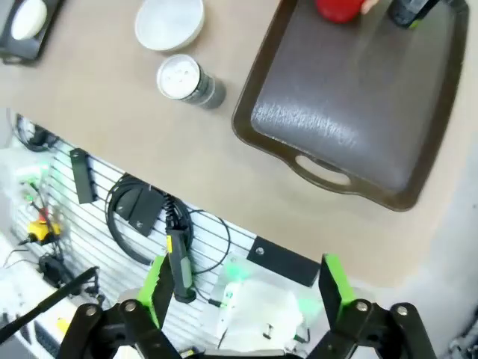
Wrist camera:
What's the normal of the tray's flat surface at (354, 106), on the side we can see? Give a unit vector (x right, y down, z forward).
x=-0.21, y=0.14, z=-0.97
